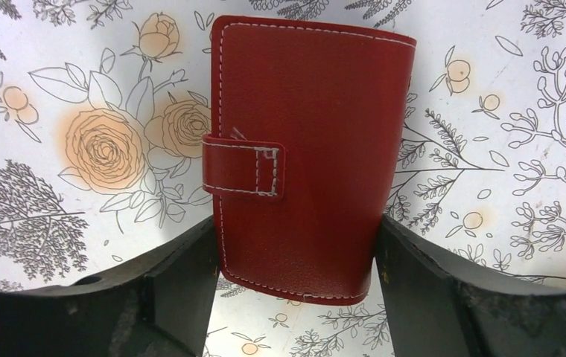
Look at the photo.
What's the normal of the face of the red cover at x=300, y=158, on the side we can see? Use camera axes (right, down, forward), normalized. (-0.12, 0.28, -0.95)
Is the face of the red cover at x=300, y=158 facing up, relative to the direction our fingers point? Yes
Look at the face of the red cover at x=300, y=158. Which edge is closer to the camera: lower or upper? Upper
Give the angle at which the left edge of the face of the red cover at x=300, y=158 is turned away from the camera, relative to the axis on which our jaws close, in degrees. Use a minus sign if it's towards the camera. 4
